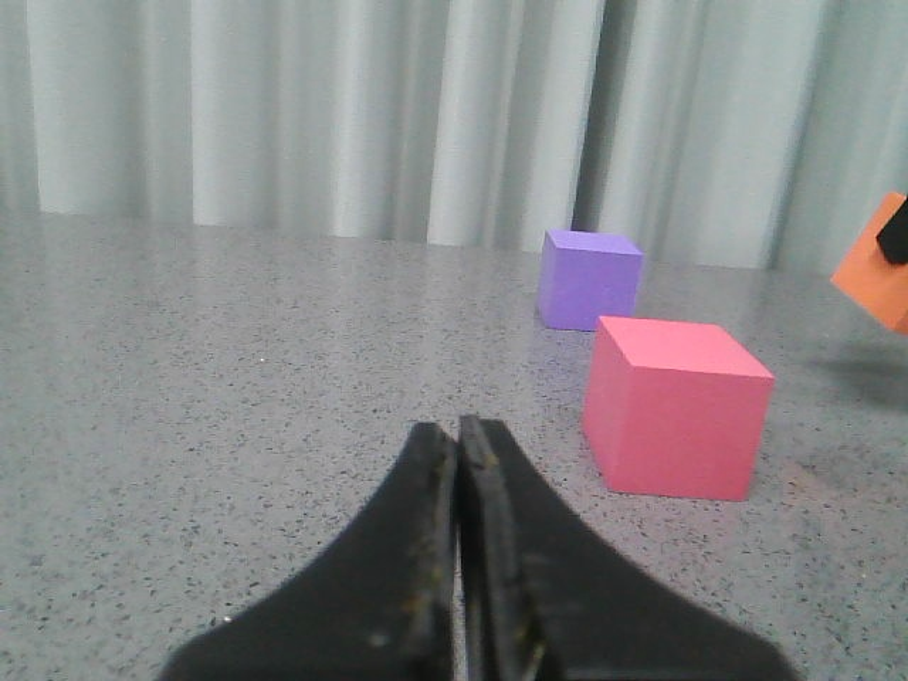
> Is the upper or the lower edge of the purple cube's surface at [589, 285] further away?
the lower edge
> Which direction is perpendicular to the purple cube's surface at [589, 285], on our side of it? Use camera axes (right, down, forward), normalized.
[0.01, 0.38, -0.92]
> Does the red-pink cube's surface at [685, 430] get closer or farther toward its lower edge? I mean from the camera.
farther
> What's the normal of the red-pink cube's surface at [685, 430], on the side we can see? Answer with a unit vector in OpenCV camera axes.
[0.00, 0.38, -0.93]
